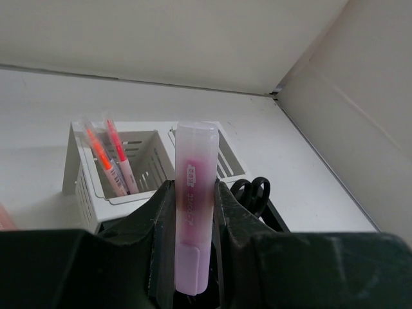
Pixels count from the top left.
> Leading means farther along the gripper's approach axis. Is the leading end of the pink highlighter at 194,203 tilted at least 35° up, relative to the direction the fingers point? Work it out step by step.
Ends: upper 197,121; lower 191,295
Axis, lower to upper (right, down, forward): x=0.04, y=-0.95, z=-0.31
Fingers: x=0.00, y=-0.77, z=0.64
Result: Yes.
